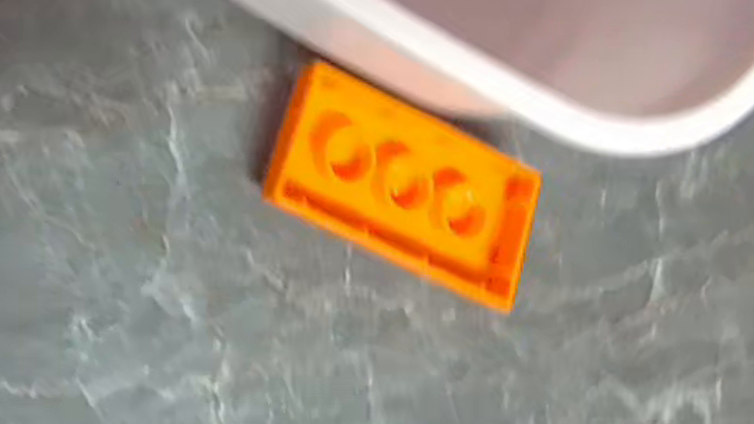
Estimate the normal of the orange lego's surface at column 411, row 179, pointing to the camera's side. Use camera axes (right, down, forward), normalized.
(0.47, 0.10, -0.88)
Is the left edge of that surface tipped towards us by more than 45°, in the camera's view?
No
